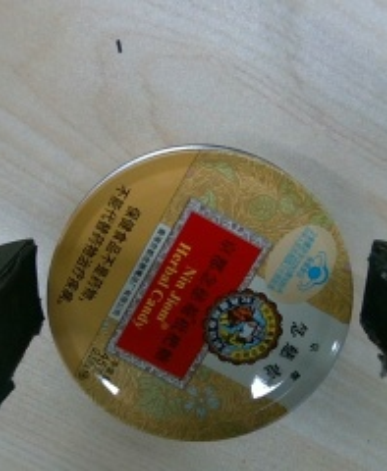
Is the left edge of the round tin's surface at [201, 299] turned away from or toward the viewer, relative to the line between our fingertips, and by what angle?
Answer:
1 degree away
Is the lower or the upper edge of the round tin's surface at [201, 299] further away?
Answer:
lower
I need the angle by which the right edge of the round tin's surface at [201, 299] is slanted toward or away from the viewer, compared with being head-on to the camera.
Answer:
5 degrees away
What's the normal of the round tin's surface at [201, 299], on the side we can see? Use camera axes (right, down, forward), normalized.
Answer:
(0.06, 0.17, -0.98)
